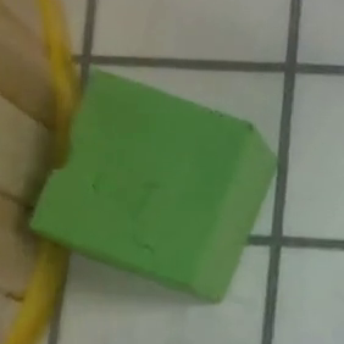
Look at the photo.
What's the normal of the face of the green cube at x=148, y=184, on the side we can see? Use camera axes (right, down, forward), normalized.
x=-0.20, y=-0.29, z=-0.94
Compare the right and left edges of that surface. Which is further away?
left
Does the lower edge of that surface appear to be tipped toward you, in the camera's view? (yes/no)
yes
